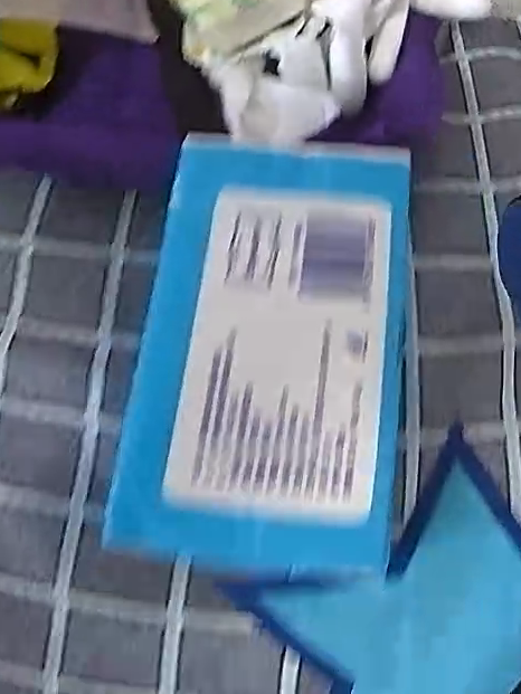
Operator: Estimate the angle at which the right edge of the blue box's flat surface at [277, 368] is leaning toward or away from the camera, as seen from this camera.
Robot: 0°
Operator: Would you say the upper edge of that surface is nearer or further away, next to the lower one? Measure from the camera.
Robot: further away
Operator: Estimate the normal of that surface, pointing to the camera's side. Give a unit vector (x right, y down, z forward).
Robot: x=-0.02, y=-0.24, z=-0.97
